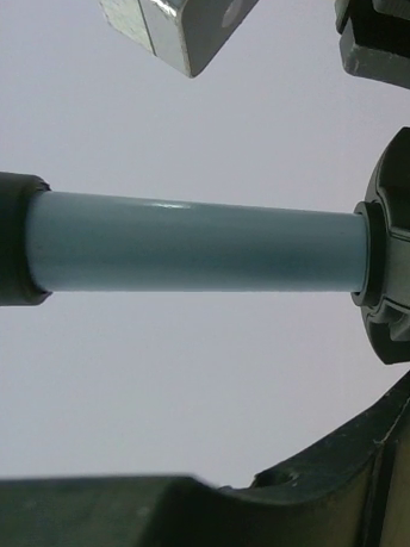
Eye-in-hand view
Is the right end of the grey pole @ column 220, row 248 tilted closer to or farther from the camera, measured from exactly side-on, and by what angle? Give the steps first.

Ends: right column 366, row 251; left column 28, row 245
Axis, left to right (right, down, forward): (1.00, -0.01, -0.06)
Result: 2° closer to the camera

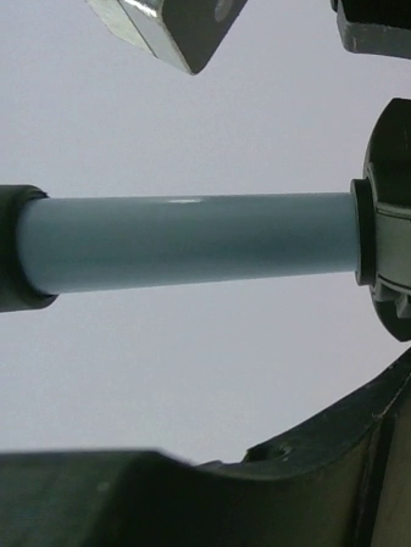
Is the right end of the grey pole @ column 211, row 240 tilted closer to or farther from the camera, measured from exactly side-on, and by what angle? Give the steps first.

Ends: right column 357, row 233; left column 18, row 249
Axis, left to right (right, down, forward): (0.98, -0.07, -0.19)
Result: 11° closer to the camera

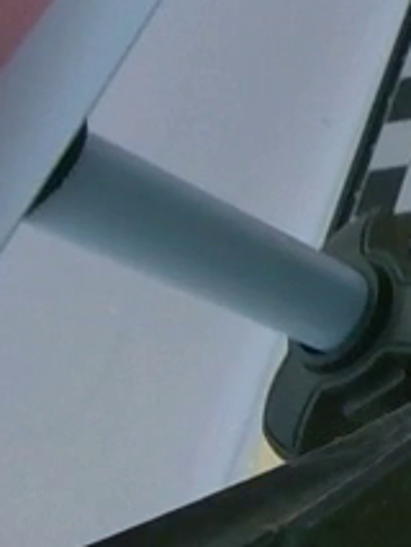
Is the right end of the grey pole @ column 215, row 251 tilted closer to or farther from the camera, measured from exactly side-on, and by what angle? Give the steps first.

Ends: right column 360, row 320; left column 52, row 174
Axis, left to right (right, down, forward): (0.72, 0.39, 0.57)
Result: 35° farther from the camera

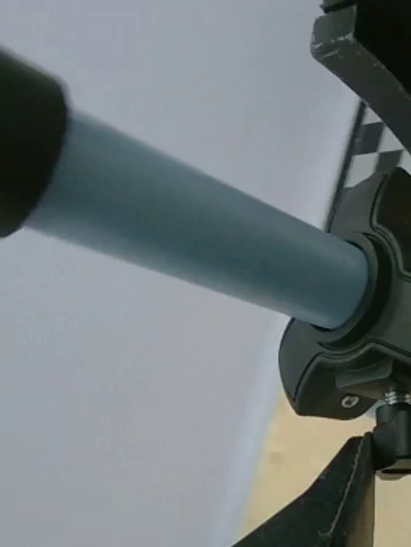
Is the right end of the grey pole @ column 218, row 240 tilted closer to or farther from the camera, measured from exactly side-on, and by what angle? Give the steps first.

Ends: right column 362, row 298; left column 47, row 171
Axis, left to right (right, down, forward): (0.79, 0.27, 0.55)
Result: 35° farther from the camera

